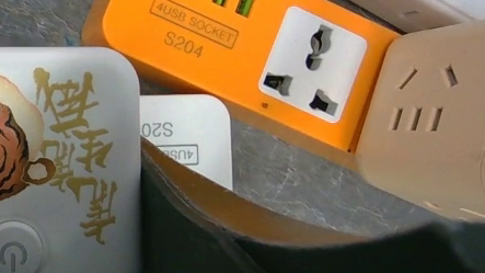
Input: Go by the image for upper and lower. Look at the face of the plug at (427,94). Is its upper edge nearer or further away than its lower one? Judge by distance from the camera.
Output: Further away.
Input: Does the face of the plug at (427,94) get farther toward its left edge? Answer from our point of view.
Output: Yes.
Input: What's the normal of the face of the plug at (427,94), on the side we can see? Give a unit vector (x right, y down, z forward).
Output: x=-0.79, y=-0.32, z=-0.53
